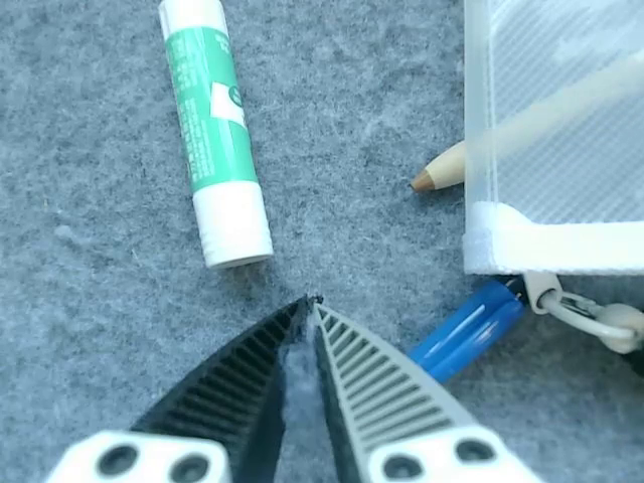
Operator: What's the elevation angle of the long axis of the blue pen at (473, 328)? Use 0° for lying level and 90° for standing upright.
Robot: 1 deg
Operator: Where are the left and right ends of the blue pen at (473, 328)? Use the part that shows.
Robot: (423, 372) and (525, 282)
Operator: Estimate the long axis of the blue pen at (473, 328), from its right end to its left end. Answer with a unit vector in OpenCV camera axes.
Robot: (-0.74, 0.67, 0.03)
